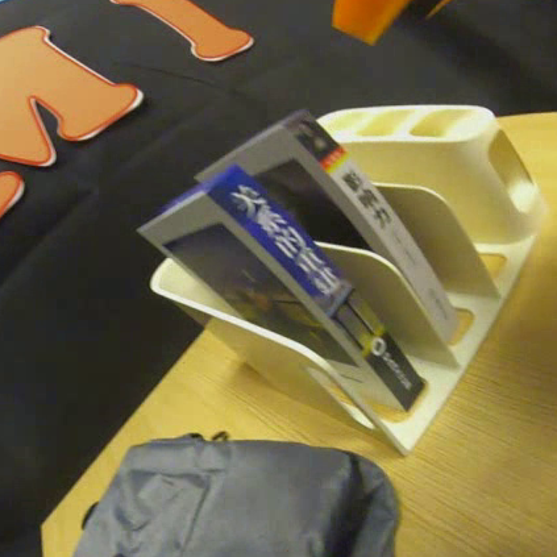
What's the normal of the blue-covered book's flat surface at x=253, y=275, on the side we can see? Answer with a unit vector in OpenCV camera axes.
(-0.62, 0.66, -0.42)
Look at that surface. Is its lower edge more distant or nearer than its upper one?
more distant
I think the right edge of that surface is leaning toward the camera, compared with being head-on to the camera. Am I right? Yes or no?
yes
